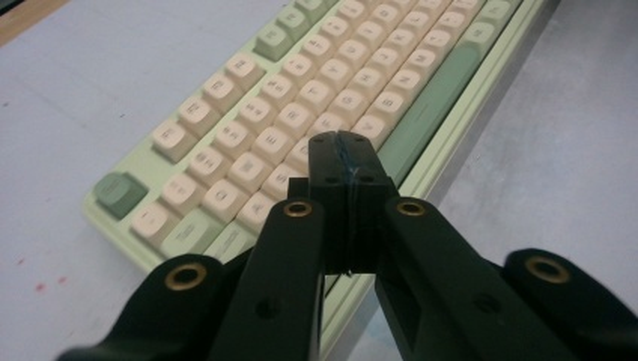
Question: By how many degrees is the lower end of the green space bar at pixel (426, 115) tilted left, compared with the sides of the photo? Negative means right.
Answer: 34

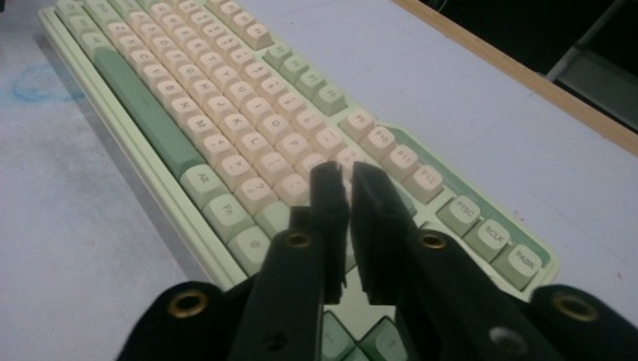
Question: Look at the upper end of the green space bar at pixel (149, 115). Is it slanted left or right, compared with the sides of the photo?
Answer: Left.

